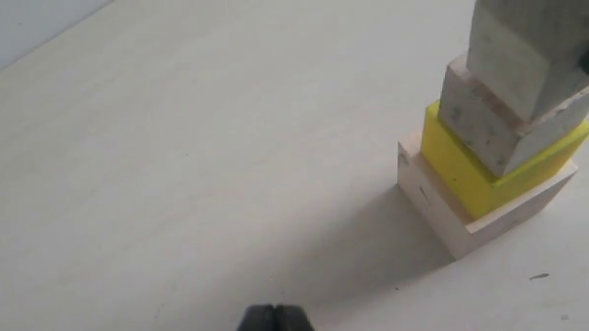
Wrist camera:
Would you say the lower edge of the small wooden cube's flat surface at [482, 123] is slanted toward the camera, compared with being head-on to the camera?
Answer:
No
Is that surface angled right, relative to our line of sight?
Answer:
No
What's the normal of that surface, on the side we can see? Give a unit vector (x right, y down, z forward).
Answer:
x=-0.83, y=0.55, z=-0.09
